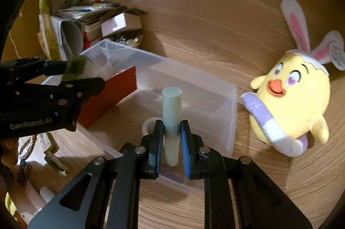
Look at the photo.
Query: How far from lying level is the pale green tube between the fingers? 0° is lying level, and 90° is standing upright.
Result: 67 degrees
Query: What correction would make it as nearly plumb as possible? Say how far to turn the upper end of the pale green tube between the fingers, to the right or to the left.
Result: turn it right by 15 degrees
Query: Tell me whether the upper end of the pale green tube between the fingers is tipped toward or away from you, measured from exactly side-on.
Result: toward
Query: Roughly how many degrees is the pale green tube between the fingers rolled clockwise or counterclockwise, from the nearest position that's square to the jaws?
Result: CCW by 1 degree
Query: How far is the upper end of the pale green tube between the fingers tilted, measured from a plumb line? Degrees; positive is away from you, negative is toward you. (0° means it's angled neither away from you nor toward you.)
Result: 19
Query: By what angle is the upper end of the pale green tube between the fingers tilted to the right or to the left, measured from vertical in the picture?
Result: 0 degrees
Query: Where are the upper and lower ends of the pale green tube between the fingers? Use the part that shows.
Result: (172, 86) and (172, 166)
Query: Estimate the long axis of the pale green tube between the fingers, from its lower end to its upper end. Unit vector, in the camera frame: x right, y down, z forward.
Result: (0.00, -0.83, -0.55)
